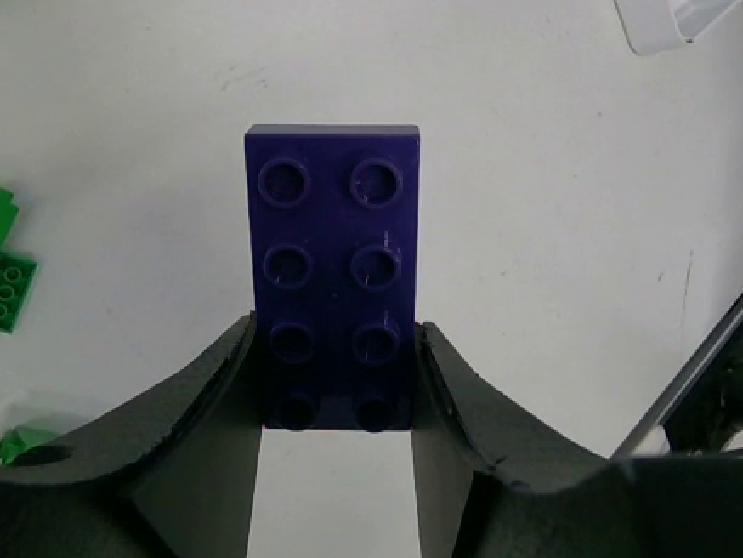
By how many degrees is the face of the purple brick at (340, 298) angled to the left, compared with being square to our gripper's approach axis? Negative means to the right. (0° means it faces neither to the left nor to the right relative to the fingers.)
0

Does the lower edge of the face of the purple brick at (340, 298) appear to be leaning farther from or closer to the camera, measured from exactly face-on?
Farther from the camera.

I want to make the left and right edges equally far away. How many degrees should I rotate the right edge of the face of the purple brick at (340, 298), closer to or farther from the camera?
Turn it 2° farther from the camera.

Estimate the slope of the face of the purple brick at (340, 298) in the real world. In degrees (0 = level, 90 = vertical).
40°.

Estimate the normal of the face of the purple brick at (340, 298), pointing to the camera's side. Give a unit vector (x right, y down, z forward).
(0.00, 0.40, -0.92)

